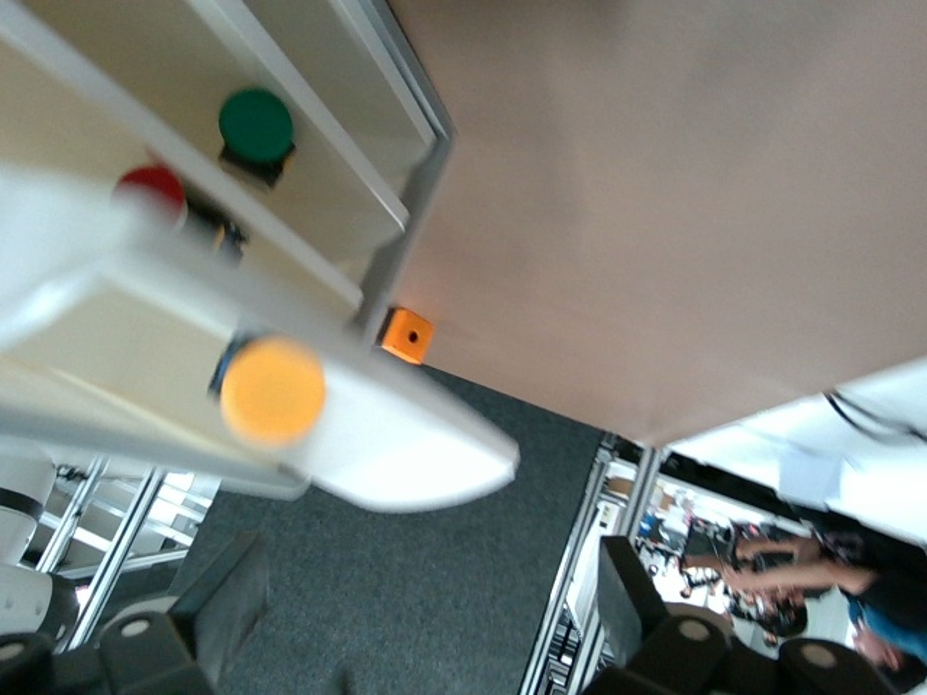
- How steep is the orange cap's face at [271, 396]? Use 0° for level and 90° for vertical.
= 82 deg
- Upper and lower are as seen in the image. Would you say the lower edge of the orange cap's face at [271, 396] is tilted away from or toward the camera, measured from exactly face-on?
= away
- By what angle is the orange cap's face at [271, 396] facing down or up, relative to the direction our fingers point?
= 3 deg down
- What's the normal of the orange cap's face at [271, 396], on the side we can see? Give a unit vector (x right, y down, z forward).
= (0.42, 0.11, -0.90)
